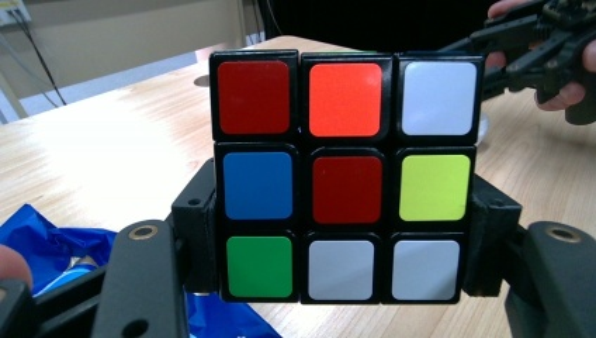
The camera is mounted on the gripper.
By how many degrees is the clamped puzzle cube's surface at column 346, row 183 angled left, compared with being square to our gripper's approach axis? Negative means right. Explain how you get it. Normal (right, down, forward): [-0.03, 0.19, -0.98]
Fingers: [0.00, -0.30, 0.95]
Result: 2
